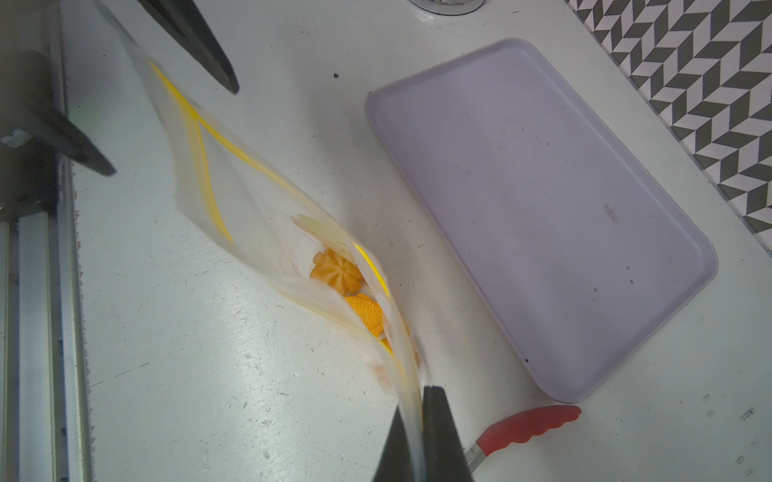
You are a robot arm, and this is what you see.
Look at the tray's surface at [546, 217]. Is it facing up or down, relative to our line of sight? Up.
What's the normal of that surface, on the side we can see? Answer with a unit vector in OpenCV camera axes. (0.04, -0.38, -0.92)
